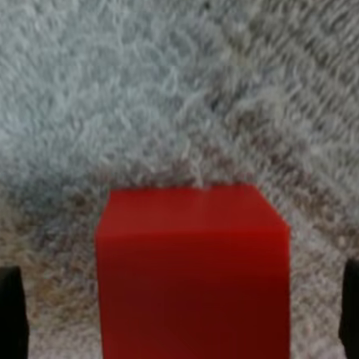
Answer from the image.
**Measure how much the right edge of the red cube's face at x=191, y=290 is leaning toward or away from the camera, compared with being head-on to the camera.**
6° away

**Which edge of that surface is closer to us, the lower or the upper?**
upper

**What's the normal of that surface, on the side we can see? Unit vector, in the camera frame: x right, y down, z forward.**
(0.07, 0.21, -0.98)

